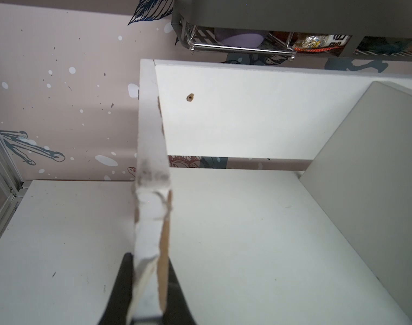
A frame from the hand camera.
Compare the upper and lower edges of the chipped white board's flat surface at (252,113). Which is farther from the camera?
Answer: Lower.
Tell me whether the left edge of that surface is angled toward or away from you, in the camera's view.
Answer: Toward.
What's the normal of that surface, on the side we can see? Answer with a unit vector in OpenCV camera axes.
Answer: (0.26, 0.67, -0.70)
